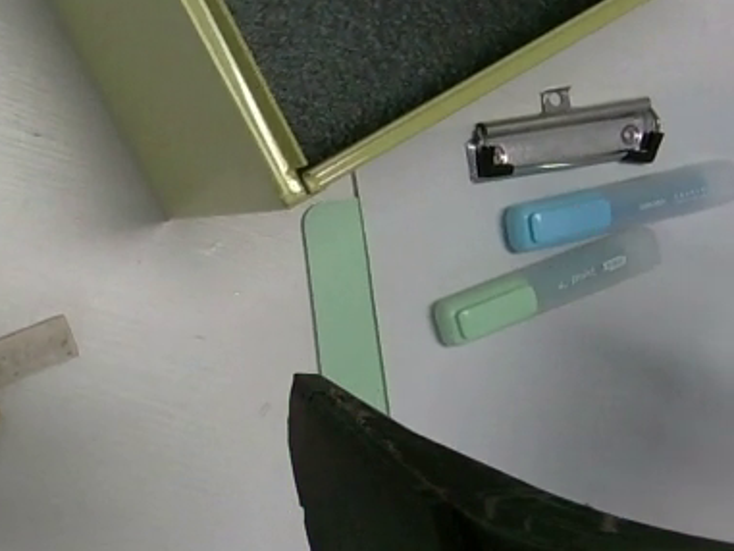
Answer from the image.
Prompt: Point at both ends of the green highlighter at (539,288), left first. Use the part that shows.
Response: (434,326) and (659,245)

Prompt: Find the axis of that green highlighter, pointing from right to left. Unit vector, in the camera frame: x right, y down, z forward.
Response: (-0.86, 0.31, -0.40)

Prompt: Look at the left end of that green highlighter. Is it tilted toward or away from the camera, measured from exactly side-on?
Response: Toward the camera

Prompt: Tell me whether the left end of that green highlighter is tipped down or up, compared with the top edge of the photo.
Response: Down

